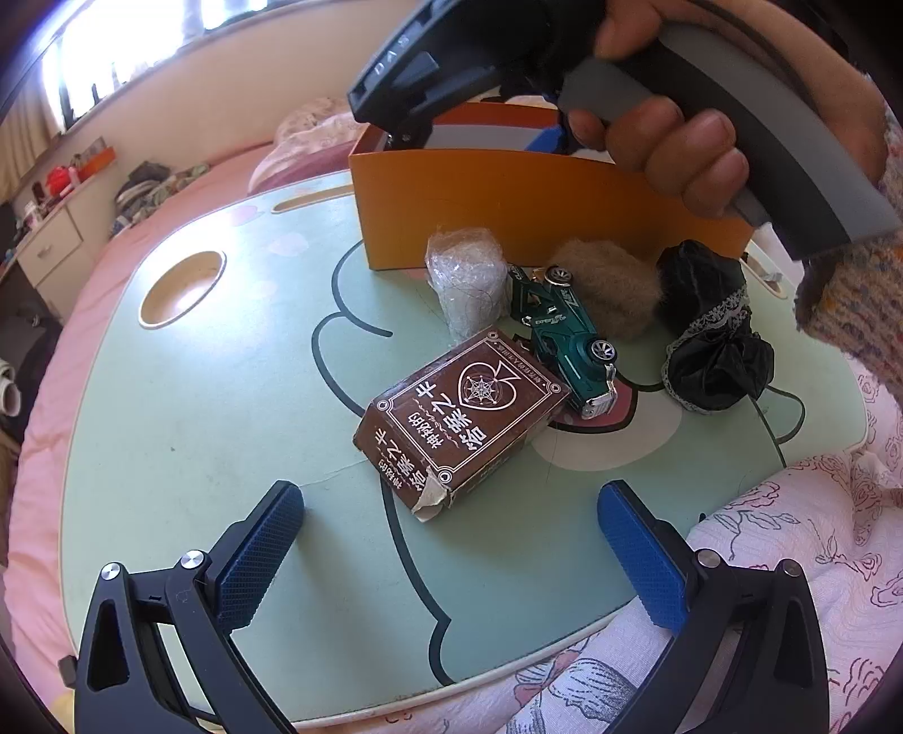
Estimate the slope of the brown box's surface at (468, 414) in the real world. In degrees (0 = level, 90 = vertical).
5°

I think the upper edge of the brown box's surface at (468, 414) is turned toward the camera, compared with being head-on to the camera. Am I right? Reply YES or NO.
NO

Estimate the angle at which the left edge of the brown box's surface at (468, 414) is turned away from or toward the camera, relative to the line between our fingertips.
toward by 4°

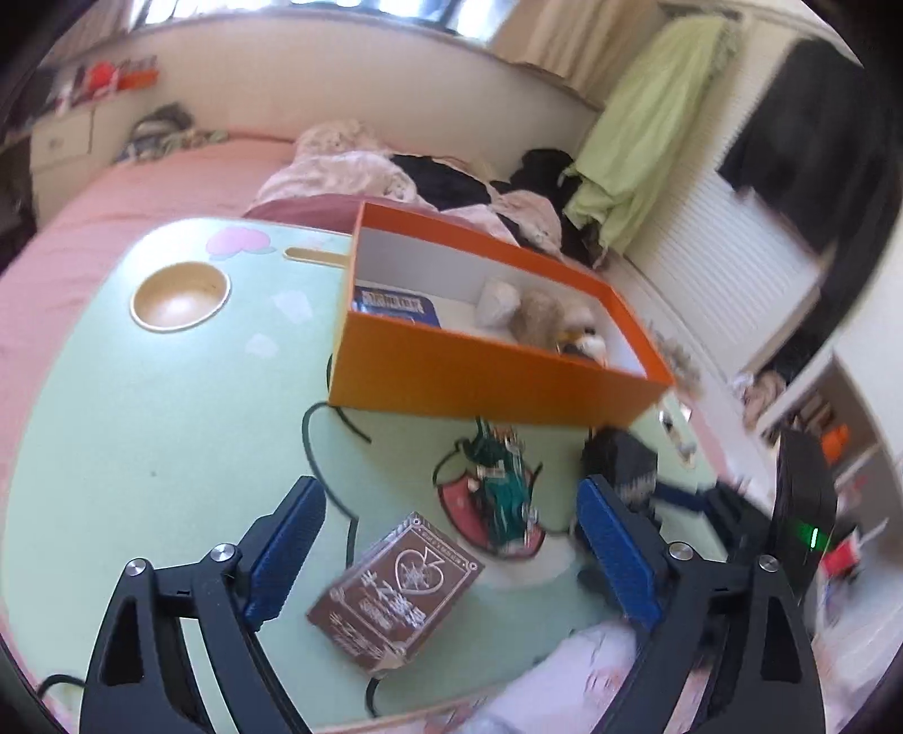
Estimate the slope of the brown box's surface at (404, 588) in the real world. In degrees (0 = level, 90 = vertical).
12°

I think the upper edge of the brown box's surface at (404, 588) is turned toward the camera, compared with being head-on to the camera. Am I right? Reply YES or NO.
NO

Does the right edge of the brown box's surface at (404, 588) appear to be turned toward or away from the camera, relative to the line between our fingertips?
away

